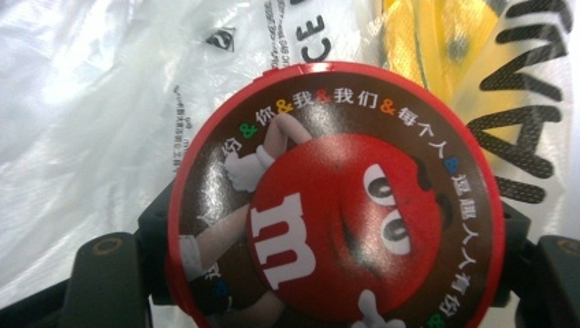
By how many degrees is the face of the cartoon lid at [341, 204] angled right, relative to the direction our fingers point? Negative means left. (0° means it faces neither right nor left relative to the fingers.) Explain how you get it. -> Normal (right, down, forward): (0.01, -0.10, -0.99)
Fingers: (-0.01, -0.31, 0.95)
Result: 0
